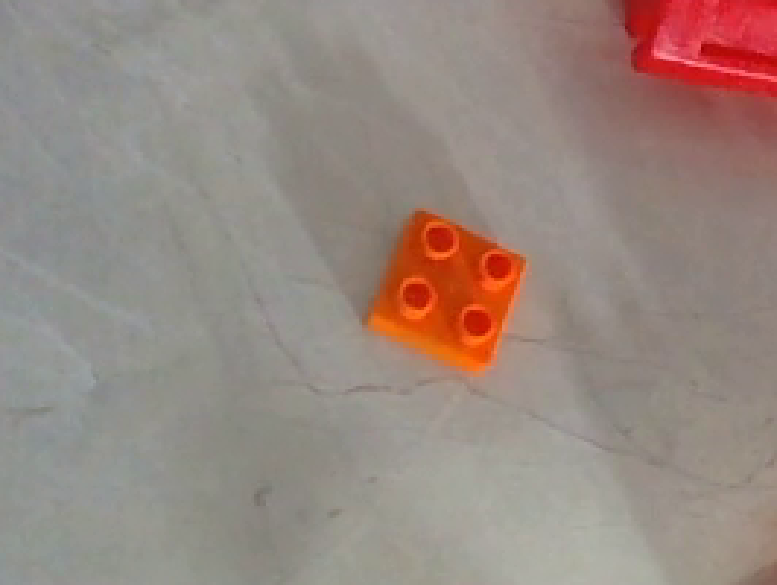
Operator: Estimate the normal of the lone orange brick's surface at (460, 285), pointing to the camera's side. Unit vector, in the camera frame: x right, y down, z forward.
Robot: x=0.17, y=-0.29, z=-0.94
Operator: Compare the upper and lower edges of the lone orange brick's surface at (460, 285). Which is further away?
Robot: Upper.
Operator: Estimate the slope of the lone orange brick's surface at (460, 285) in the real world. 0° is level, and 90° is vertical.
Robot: 5 degrees.
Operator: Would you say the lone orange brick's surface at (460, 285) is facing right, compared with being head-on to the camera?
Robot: Yes.
